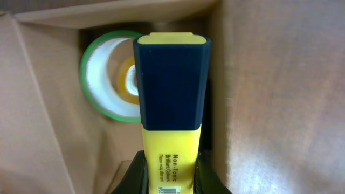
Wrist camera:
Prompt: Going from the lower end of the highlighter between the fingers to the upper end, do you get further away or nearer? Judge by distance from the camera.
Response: Nearer

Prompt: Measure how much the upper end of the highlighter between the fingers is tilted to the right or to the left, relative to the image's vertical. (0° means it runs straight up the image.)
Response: 0 degrees

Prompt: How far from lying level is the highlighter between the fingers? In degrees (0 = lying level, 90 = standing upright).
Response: 7 degrees

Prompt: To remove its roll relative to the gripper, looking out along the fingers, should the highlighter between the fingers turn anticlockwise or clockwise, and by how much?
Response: 0 degrees

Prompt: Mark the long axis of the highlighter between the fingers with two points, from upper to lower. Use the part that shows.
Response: (171, 32) and (170, 193)

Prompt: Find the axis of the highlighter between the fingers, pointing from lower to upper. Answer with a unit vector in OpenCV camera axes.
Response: x=0.01, y=-0.90, z=-0.43

